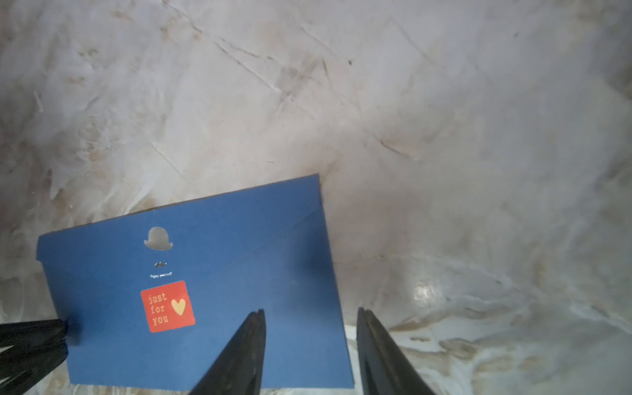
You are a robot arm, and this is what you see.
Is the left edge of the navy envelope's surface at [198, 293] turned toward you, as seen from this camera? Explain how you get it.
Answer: Normal (right, down, forward): (-0.20, 0.07, -0.98)
Result: no
